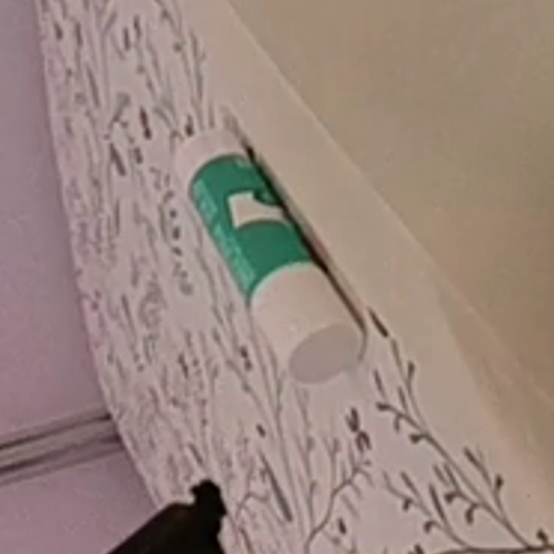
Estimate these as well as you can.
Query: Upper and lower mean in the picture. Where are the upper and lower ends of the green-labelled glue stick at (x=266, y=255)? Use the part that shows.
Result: (x=198, y=134) and (x=338, y=374)
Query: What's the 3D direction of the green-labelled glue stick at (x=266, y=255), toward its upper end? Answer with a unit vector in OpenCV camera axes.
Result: (-0.40, -0.68, 0.62)
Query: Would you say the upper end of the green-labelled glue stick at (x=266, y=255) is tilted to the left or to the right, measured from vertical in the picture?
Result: Left.
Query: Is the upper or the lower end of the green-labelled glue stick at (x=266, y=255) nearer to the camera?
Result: Lower.
